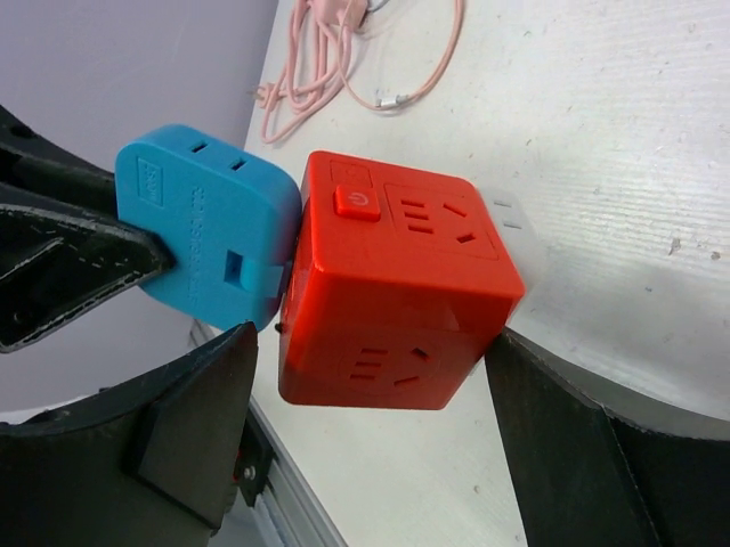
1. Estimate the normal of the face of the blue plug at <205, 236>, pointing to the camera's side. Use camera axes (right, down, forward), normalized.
(-0.27, 0.53, -0.81)
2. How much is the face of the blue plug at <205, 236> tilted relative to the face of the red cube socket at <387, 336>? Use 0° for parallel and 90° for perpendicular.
23°
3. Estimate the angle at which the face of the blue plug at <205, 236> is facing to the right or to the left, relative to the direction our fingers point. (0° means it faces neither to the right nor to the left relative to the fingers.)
to the left by 15°
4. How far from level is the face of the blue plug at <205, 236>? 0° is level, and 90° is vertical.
54°
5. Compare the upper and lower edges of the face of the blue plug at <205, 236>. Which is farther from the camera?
the lower edge
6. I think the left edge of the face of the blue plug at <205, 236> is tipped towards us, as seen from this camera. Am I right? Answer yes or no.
no
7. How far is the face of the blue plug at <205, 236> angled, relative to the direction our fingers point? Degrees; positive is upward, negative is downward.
16
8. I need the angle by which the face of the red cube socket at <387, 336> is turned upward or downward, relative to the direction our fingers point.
upward by 7°
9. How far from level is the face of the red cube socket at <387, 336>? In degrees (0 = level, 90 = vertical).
77°
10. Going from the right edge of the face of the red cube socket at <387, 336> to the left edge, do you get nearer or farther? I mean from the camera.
nearer
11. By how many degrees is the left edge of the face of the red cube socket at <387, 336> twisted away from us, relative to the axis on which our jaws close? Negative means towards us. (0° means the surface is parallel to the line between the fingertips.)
-7
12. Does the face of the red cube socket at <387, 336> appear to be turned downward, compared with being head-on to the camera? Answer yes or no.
yes
